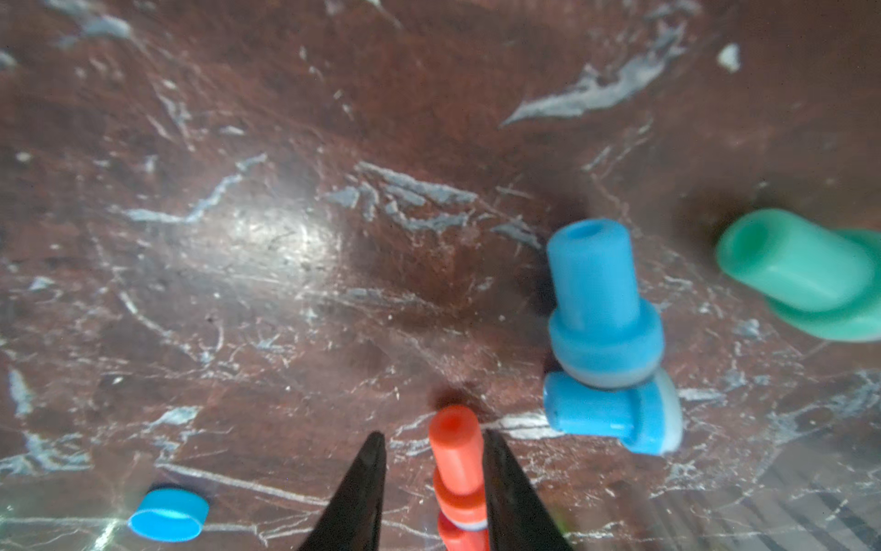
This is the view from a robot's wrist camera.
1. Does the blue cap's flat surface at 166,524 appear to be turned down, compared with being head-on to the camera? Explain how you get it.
Normal (right, down, forward): x=0.10, y=0.47, z=-0.88
Result: Yes
